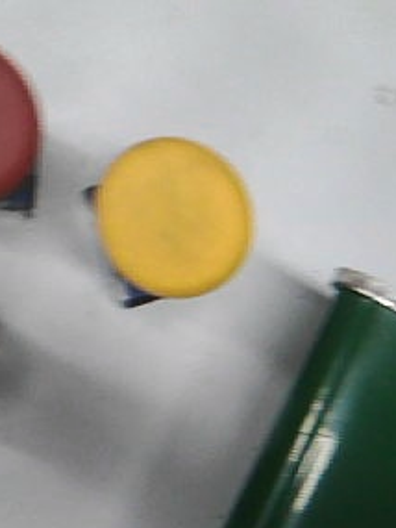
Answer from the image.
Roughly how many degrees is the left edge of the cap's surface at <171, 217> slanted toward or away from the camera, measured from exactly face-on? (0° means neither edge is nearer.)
toward by 7°
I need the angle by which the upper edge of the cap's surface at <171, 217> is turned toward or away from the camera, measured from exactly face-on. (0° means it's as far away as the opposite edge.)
away by 6°
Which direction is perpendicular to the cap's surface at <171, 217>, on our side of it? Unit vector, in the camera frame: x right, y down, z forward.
[0.15, -0.06, -0.99]
